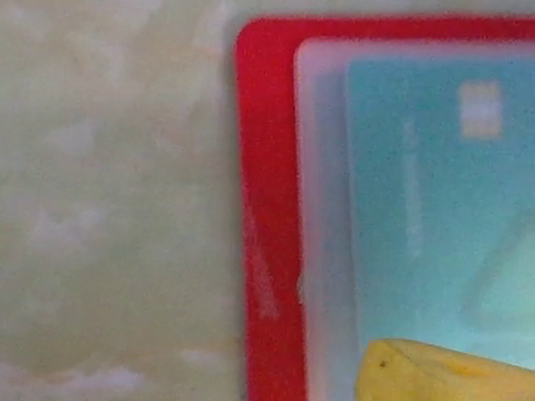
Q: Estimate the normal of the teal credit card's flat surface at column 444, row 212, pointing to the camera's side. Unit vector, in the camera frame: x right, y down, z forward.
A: [0.27, -0.03, -0.96]
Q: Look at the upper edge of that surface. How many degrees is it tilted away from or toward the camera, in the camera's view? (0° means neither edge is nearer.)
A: Away by 2°
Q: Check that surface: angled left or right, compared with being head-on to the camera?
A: Right
